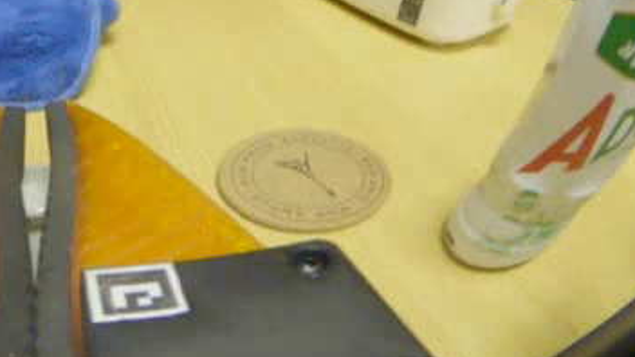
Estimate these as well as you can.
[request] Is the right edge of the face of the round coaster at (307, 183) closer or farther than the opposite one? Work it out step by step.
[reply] Normal (right, down, forward): [0.23, -0.71, -0.67]
Result: Farther.
